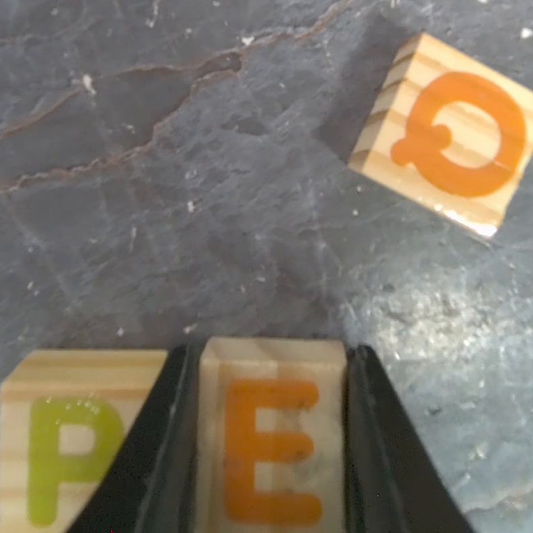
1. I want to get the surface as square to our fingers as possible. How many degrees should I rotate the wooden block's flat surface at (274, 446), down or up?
turn it down by 36 deg
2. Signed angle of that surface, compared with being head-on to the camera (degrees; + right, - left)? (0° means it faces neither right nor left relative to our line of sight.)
0
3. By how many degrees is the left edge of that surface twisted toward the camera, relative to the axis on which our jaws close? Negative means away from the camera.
0
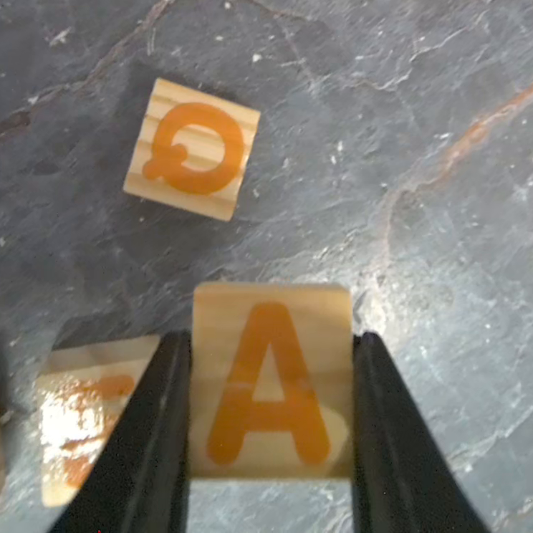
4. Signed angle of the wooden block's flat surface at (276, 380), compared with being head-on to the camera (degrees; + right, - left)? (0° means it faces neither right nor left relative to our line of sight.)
3
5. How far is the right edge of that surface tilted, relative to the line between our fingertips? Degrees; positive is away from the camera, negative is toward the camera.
3
